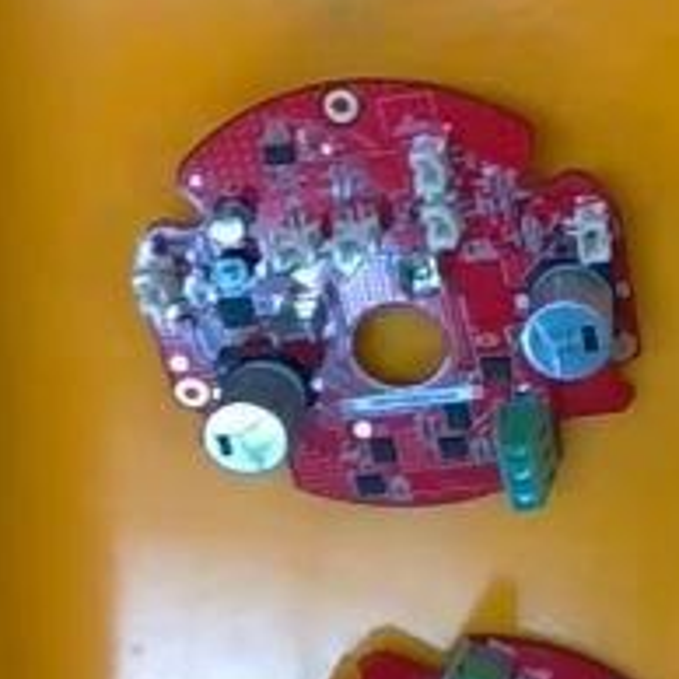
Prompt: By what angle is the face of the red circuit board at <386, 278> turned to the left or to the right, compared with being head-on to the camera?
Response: left by 11 deg

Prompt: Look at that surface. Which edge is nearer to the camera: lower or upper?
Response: upper

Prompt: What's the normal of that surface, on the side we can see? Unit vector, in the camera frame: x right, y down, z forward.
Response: [-0.20, 0.50, -0.84]

